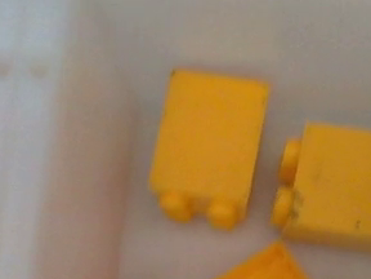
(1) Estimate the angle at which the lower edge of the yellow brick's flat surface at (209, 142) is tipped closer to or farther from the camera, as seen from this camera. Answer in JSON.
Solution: {"direction": "closer", "degrees": 17}
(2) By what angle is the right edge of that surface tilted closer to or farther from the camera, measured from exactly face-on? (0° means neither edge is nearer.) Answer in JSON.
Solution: {"direction": "closer", "degrees": 2}
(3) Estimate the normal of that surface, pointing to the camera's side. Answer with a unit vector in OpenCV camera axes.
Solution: x=-0.08, y=-0.30, z=-0.95
